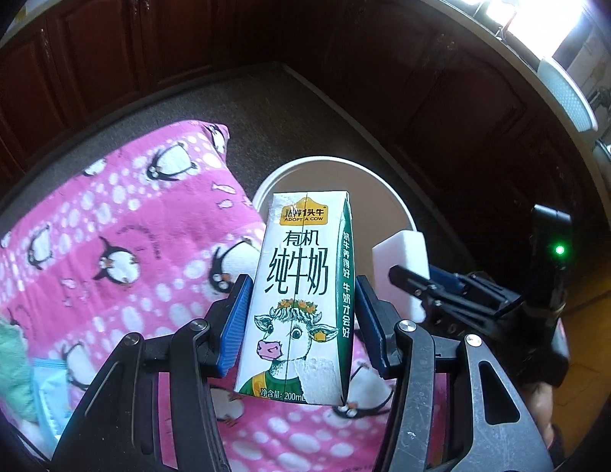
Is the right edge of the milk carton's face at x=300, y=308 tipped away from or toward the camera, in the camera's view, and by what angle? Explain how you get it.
Normal (right, down, forward): [-0.10, -0.53, -0.84]
Result: 7 deg toward the camera
